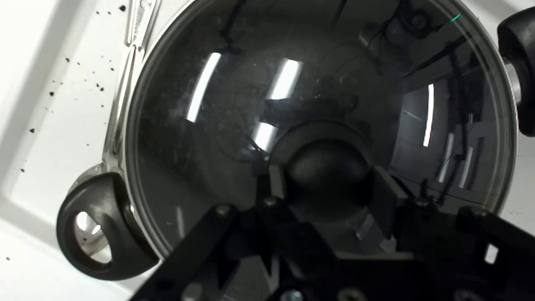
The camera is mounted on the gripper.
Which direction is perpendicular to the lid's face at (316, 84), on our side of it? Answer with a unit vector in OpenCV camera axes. [0.01, 0.16, -0.99]
